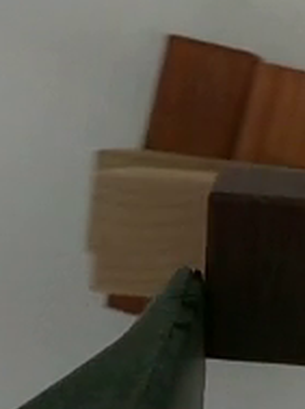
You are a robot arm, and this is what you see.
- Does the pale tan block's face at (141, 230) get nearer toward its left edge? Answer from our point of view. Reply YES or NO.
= NO
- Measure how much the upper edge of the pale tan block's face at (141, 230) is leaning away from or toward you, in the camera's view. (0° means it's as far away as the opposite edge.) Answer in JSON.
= {"direction": "toward", "degrees": 1}
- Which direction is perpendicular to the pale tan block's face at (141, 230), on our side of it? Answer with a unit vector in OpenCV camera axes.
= [-0.20, -0.01, -0.98]
